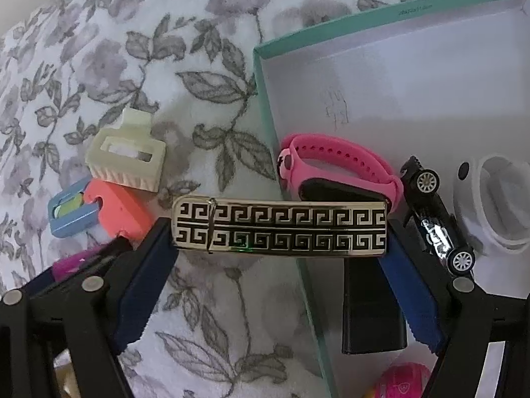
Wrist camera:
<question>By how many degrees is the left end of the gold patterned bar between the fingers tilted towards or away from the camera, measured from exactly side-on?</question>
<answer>away by 2 deg</answer>
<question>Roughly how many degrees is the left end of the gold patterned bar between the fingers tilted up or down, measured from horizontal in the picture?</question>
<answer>up by 3 deg</answer>
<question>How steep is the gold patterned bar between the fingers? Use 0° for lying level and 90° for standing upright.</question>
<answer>11 deg</answer>
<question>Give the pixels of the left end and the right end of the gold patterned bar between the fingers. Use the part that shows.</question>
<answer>(170,219) and (388,230)</answer>
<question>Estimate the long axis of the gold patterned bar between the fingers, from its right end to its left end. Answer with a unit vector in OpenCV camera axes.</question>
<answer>[-1.00, -0.05, 0.08]</answer>
